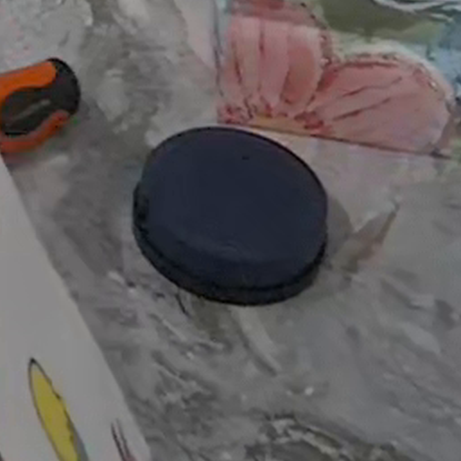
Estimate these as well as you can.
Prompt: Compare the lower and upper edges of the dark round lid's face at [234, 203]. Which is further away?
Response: The upper edge.

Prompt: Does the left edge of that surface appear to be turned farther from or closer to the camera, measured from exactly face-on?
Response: Closer to the camera.

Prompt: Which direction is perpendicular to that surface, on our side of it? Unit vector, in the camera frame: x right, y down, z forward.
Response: (0.15, -0.67, -0.72)

